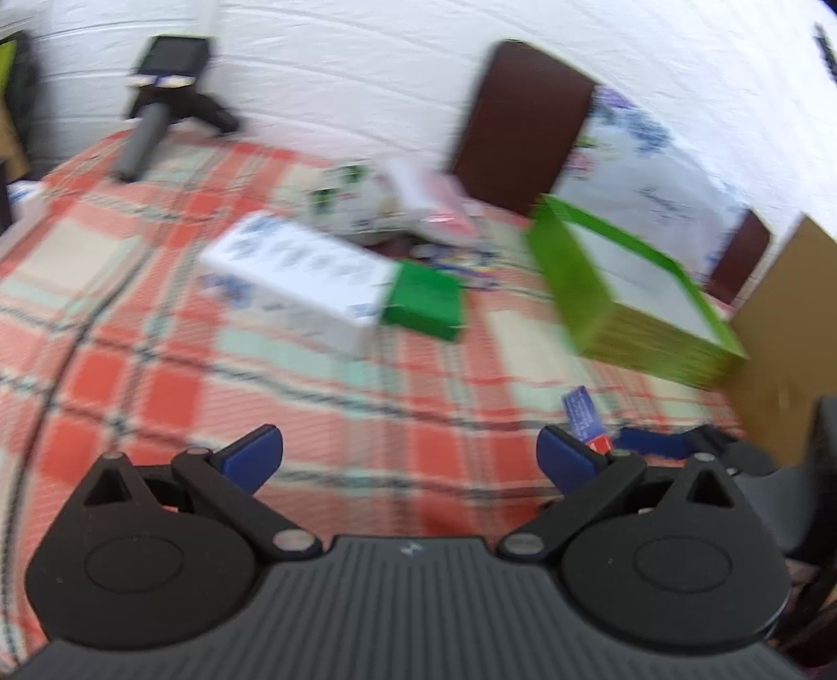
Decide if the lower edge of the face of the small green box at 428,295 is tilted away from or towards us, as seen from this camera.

towards us

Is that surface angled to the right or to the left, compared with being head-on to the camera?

to the right

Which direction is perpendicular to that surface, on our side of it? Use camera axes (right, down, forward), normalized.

(0.35, -0.67, -0.66)

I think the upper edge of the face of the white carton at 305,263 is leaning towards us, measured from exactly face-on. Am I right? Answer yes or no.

no

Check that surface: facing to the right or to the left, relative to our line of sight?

to the right

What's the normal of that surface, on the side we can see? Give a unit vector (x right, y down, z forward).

(0.37, -0.65, -0.66)

